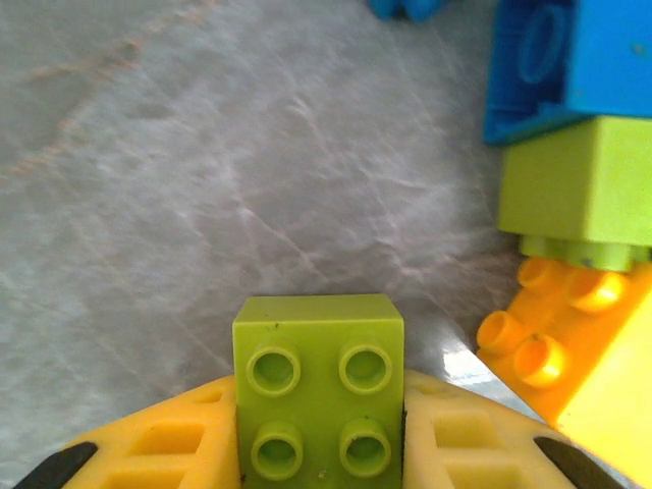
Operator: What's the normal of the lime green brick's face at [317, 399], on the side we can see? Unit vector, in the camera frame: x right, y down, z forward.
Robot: (0.02, 0.10, -0.99)
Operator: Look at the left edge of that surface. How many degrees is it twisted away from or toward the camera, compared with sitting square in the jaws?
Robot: 2 deg toward the camera.
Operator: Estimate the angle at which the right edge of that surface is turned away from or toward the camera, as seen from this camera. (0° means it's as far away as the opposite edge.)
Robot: 0 deg.
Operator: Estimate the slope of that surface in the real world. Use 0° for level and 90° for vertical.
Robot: 1 deg.
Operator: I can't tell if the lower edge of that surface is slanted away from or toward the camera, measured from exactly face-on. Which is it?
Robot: Away from the camera.
